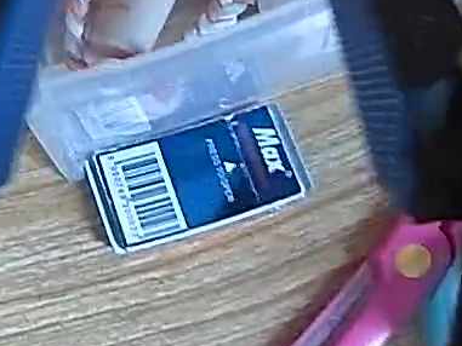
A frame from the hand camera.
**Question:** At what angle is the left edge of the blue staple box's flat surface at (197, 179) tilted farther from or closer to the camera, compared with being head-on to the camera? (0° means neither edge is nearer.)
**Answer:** closer by 3°

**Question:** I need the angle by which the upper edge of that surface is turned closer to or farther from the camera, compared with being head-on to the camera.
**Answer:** farther by 9°

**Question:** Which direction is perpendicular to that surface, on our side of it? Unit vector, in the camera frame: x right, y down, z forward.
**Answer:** [0.10, -0.17, -0.98]

